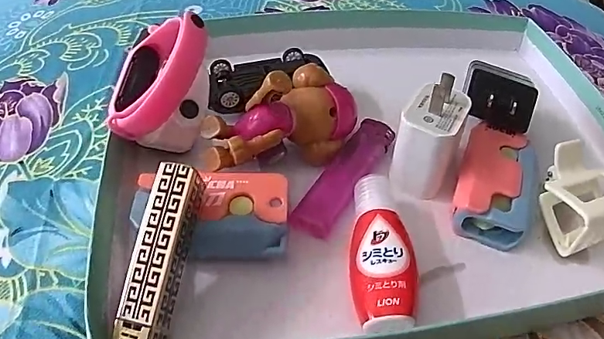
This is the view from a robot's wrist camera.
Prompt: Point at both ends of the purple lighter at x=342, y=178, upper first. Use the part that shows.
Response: x=382, y=121 and x=302, y=235

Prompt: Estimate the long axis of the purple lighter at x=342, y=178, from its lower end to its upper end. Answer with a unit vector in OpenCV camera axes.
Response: x=0.50, y=-0.64, z=0.58

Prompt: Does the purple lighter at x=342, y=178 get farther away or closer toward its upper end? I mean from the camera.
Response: farther away

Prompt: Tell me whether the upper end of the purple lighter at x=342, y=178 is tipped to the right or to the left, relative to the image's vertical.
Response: to the right

